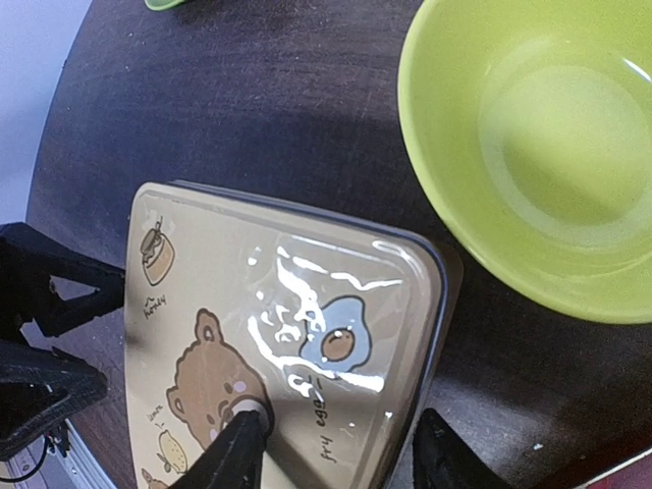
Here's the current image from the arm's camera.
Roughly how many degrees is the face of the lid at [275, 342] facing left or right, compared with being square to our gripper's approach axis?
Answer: 30 degrees left
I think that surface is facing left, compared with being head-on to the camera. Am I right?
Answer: Yes
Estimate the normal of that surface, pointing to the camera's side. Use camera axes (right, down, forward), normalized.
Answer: (-0.49, 0.01, -0.87)
